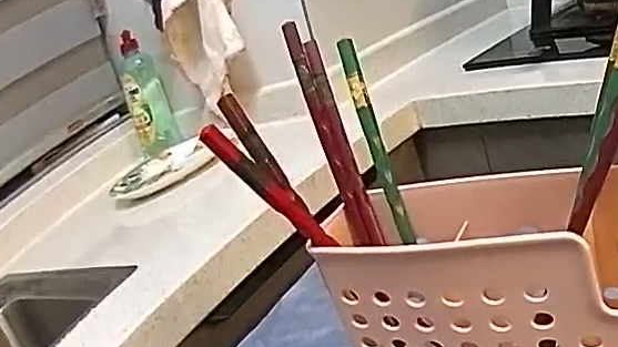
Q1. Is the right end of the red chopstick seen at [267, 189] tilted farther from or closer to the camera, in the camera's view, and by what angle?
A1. 20° farther

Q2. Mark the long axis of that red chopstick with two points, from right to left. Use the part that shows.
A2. [335, 249] and [201, 128]

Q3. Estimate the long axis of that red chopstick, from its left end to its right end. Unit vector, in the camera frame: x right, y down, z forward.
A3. x=0.69, y=0.63, z=0.37

